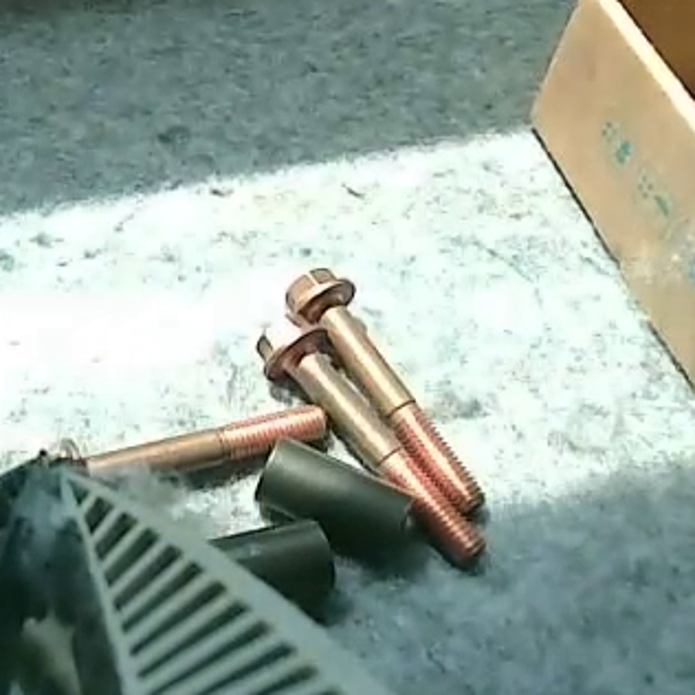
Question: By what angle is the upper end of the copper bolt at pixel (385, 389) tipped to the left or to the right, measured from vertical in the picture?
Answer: to the left by 36 deg

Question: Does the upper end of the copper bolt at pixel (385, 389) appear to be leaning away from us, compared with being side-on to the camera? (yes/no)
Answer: yes

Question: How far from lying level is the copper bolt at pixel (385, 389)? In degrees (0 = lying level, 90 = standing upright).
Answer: 5 deg

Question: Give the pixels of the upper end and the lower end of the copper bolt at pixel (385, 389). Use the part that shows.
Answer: (302, 275) and (475, 510)

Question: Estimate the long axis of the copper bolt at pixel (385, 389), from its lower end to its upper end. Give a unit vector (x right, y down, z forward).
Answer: (-0.54, -0.77, 0.35)

